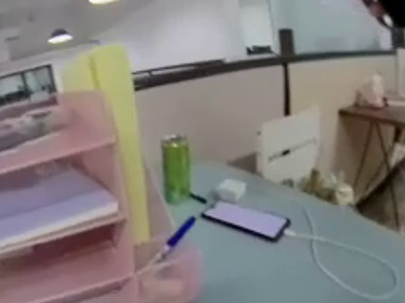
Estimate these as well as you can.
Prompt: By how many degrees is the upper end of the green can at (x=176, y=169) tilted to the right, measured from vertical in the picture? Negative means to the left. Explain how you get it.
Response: Ends: upper (x=175, y=135); lower (x=177, y=202)
Result: -2

